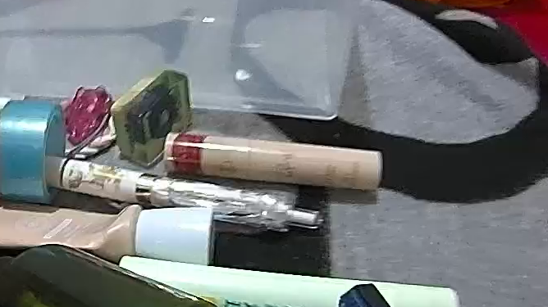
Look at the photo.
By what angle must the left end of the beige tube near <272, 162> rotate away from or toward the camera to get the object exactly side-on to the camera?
Turn it away from the camera by 2°
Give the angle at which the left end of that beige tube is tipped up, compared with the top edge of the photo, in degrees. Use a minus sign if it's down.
5
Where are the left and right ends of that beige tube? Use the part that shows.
<161, 153> and <383, 172>
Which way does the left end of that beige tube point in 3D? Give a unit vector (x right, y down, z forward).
x=-1.00, y=-0.08, z=-0.04
